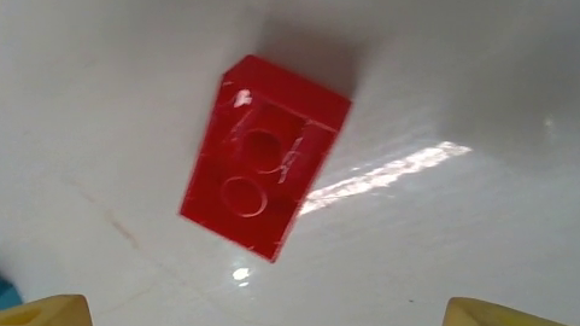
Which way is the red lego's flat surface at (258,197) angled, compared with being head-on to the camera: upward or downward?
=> Down
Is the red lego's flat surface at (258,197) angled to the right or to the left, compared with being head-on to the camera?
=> Left
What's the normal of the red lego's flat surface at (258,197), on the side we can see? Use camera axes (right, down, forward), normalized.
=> (-0.22, 0.44, -0.87)
